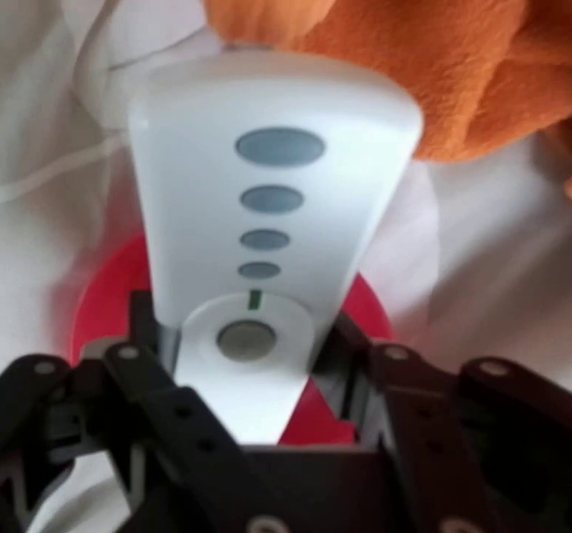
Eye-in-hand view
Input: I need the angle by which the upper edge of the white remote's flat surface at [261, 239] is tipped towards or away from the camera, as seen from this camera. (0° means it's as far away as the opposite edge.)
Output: 40° towards the camera
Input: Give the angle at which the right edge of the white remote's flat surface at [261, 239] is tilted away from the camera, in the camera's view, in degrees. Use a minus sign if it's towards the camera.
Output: 8
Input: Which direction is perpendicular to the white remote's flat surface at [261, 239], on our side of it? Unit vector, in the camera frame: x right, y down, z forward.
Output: [0.13, 0.67, -0.73]
